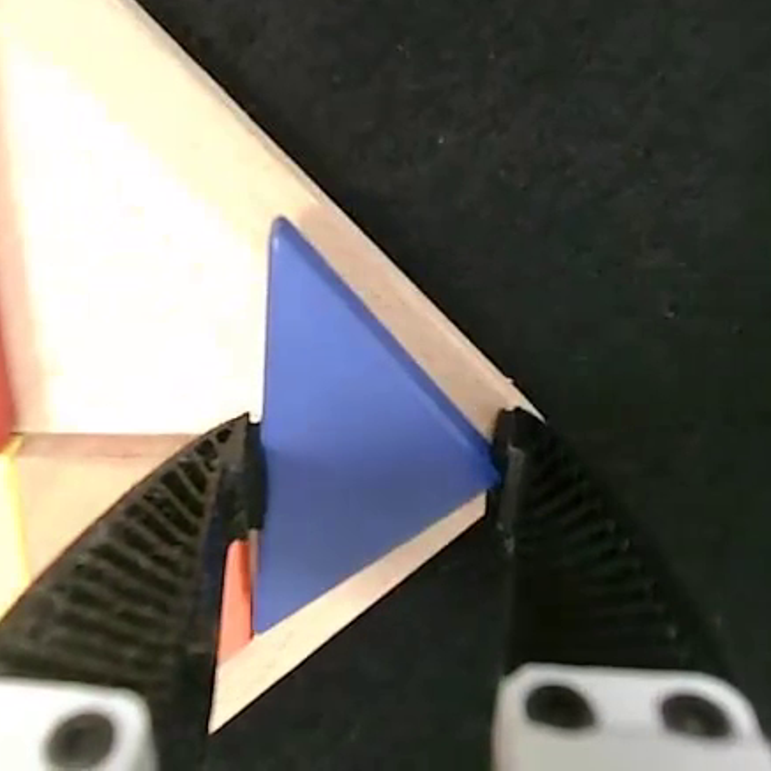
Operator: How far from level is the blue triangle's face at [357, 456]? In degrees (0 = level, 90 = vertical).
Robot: 5 degrees.
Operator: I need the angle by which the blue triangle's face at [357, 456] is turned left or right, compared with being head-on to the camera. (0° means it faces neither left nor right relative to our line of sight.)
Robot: Left by 2 degrees.
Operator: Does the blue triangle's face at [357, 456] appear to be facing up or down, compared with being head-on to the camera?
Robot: Down.
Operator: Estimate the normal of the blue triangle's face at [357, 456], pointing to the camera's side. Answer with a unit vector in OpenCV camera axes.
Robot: [0.00, 0.41, -0.91]
